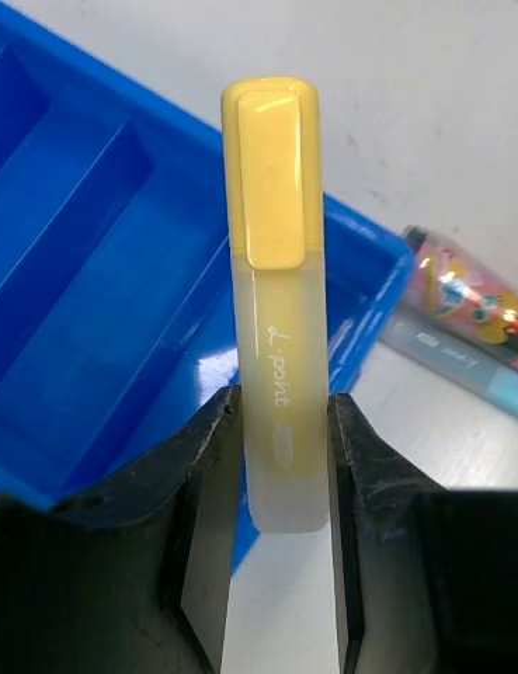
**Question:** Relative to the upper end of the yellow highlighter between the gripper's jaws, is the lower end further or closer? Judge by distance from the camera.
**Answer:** further

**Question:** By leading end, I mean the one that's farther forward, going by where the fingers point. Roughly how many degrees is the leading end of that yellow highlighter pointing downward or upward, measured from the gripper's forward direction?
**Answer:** upward by 57°

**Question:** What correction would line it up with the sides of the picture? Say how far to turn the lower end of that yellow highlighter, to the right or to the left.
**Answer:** turn it to the left by 2°

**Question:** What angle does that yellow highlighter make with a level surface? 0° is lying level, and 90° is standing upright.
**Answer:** 28°

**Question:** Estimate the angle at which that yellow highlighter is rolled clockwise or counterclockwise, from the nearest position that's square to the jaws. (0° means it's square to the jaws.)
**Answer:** counterclockwise by 1°

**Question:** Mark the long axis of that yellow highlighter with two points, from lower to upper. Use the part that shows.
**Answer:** (289, 533) and (272, 77)

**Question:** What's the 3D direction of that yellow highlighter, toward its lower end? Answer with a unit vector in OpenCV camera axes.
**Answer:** [0.05, 0.95, 0.30]

